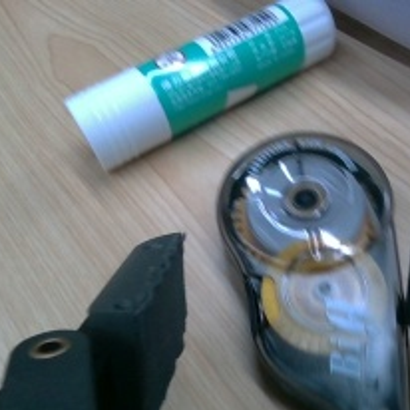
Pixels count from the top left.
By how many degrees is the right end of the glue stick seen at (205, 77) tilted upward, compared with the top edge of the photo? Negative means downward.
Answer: 25
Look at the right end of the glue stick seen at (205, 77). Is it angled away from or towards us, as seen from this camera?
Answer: Away
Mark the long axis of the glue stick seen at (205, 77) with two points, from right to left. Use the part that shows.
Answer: (331, 18) and (82, 134)
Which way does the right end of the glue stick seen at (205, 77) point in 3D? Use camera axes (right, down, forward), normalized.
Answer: x=0.86, y=-0.48, z=0.16
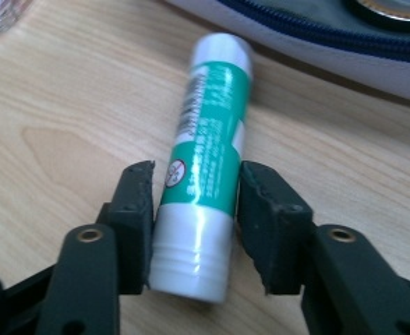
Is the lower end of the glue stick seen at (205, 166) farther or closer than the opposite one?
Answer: Closer
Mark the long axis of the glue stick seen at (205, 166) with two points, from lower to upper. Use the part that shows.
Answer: (183, 296) and (226, 34)
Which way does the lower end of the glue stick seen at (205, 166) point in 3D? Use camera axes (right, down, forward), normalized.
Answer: x=-0.15, y=0.90, z=-0.40
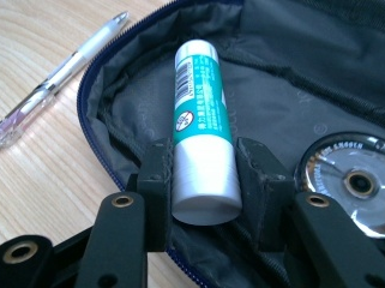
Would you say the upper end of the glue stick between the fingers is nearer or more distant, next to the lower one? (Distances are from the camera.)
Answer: More distant
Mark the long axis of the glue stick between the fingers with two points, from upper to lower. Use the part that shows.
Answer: (193, 40) and (209, 225)
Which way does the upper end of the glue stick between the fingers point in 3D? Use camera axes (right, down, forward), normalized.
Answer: x=-0.05, y=-0.81, z=0.58
